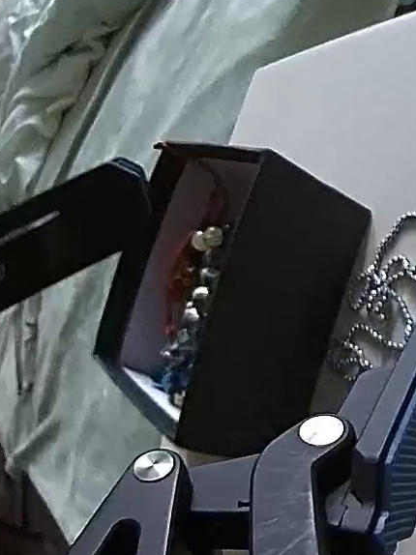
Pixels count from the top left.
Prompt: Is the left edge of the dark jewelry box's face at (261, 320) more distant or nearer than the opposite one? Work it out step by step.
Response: Normal (right, down, forward): x=0.45, y=0.19, z=-0.87
Result: nearer

